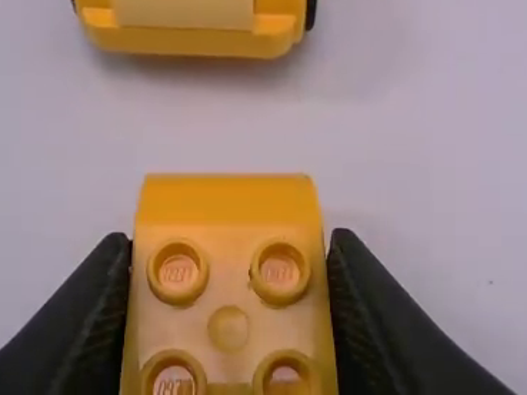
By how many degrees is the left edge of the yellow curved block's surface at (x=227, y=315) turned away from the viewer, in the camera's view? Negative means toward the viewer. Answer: -2
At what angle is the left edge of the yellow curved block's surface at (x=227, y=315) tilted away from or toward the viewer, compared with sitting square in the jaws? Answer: Toward the viewer by 3°
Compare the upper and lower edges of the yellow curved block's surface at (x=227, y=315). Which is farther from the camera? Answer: The upper edge
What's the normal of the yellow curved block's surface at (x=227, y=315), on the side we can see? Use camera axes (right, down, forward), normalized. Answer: x=0.09, y=-0.34, z=-0.94
